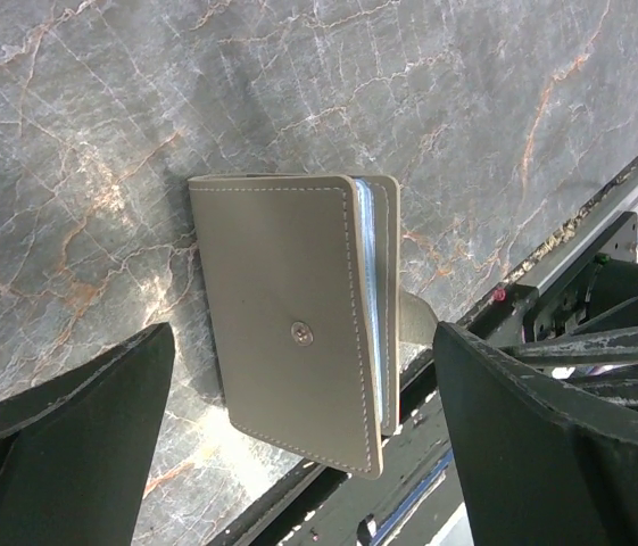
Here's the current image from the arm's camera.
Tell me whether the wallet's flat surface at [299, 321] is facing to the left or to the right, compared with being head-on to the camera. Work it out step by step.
Normal (right, down, forward): x=-0.59, y=0.29, z=-0.76
Result: left
